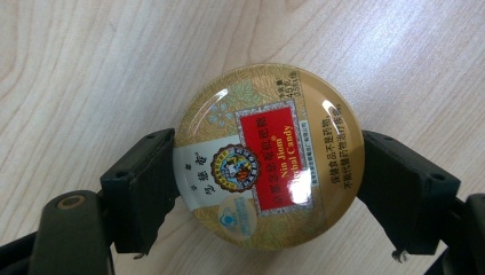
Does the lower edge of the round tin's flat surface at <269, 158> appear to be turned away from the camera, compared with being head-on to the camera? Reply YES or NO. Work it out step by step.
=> Normal (right, down, forward): (-0.06, 0.13, -0.99)
Result: YES
